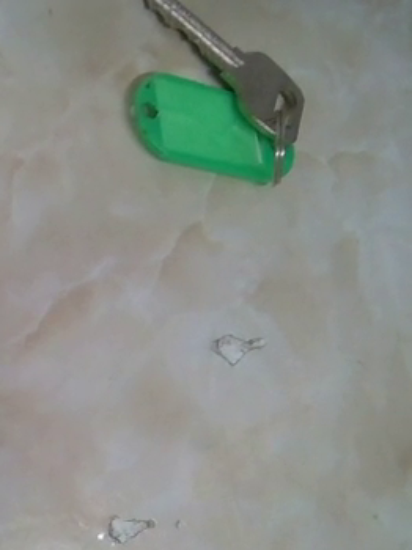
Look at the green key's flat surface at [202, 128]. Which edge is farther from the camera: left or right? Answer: Right.
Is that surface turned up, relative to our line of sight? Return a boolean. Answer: True
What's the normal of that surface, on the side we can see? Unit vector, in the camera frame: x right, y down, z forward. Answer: (0.70, -0.27, -0.66)
